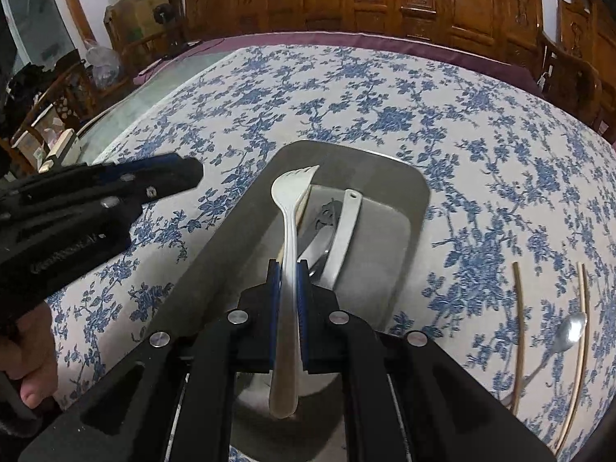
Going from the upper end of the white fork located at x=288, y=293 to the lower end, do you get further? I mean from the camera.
no

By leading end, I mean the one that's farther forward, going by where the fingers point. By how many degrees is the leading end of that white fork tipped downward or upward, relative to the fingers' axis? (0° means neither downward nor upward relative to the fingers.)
up by 46 degrees

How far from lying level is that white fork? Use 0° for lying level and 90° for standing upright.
8 degrees

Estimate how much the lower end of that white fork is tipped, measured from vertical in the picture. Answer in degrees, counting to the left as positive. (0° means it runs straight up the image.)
1

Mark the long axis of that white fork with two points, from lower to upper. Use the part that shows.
x=286, y=418 and x=290, y=164

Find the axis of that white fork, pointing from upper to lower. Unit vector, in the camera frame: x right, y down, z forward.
(0.02, 0.91, -0.41)

